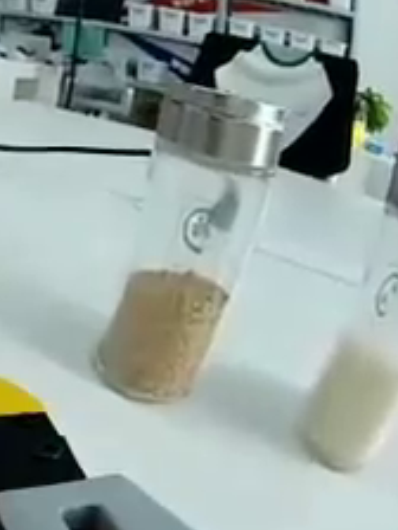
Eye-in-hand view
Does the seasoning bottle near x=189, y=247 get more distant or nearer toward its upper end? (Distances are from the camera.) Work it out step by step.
Ends: upper x=209, y=88; lower x=144, y=400
Axis, lower to upper (right, down, forward): x=0.20, y=-0.93, z=-0.30
Result: Nearer.

